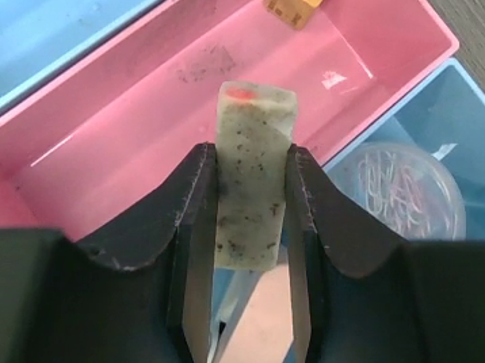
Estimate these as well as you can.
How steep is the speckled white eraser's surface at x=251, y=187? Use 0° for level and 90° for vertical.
36 deg
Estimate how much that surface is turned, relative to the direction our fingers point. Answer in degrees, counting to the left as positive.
-2
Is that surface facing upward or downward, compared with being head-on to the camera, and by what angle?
down by 35 deg
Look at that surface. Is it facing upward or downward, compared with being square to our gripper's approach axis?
up
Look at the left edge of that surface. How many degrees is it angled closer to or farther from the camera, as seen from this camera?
0 deg
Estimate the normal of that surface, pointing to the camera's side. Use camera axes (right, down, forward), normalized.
x=-0.01, y=0.56, z=-0.83
